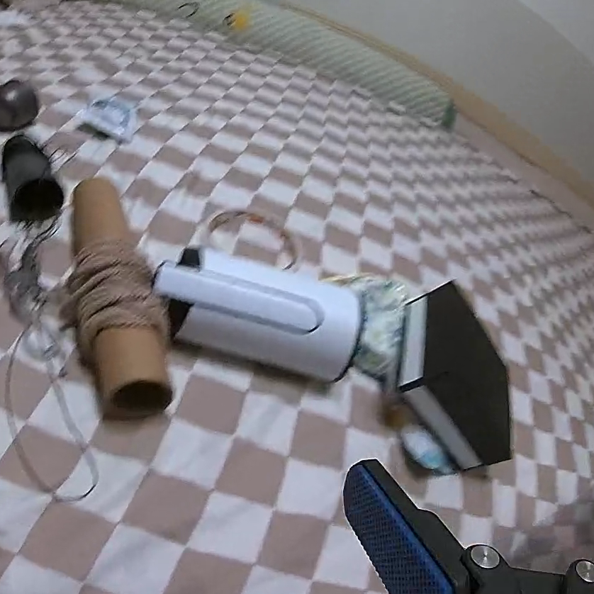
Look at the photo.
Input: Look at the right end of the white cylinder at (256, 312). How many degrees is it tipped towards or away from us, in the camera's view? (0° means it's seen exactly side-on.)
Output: away by 8 deg
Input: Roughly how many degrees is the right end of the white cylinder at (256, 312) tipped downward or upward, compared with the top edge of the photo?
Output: down by 18 deg
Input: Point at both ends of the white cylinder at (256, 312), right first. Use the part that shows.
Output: (357, 346) and (154, 279)
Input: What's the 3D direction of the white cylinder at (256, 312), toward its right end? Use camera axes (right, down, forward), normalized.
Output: x=0.93, y=0.31, z=0.20
